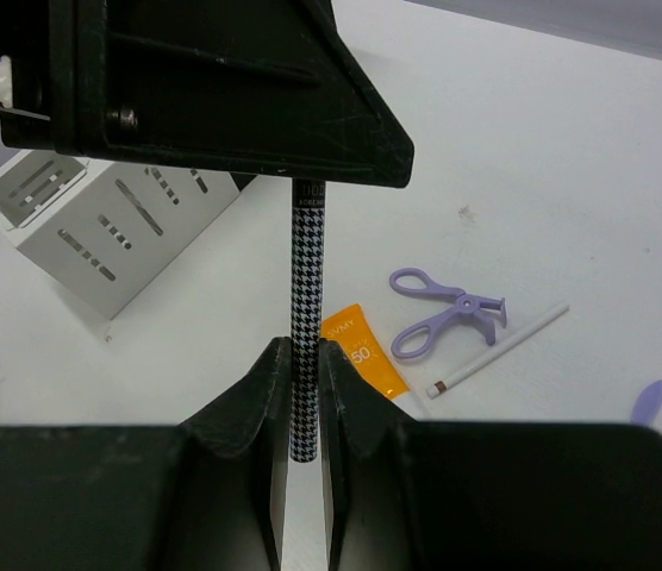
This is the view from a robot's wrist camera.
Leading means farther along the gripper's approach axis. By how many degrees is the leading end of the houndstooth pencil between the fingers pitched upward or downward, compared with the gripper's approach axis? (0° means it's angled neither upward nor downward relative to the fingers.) Upward by 47°
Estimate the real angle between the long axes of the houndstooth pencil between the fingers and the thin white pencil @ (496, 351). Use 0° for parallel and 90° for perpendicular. 57°
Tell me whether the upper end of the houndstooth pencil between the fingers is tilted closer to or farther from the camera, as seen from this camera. Closer to the camera
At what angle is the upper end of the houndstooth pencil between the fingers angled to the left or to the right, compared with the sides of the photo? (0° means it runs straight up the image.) To the right by 2°
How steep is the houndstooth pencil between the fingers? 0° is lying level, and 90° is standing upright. 36°
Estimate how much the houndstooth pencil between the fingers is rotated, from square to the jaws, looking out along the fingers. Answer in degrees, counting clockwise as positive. 3
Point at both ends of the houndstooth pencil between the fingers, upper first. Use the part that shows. (310, 180) and (301, 461)
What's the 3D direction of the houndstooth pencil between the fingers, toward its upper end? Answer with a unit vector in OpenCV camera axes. [0.04, -0.99, -0.10]
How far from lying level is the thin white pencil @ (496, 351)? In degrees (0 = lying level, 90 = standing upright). 0°
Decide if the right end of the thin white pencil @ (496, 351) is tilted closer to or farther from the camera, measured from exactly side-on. Farther from the camera
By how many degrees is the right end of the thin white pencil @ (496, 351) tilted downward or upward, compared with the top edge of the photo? Upward by 34°
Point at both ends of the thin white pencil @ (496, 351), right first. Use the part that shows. (567, 304) and (429, 396)
